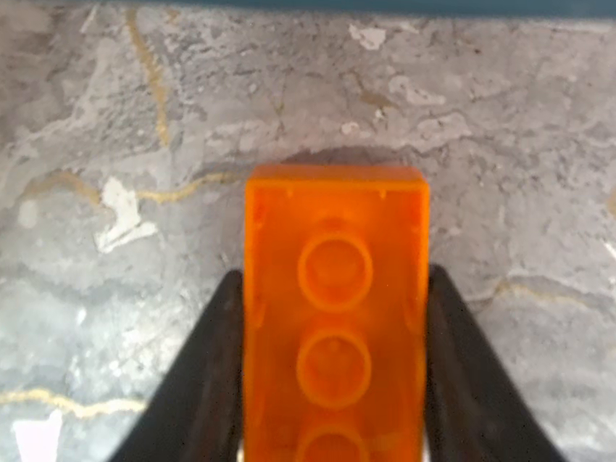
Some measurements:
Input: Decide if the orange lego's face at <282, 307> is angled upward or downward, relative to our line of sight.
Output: Down
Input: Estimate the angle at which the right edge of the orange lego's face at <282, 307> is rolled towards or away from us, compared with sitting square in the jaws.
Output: Away by 1 degree
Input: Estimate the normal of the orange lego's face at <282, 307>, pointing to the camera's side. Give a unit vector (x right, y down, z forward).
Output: [-0.02, 0.27, -0.96]
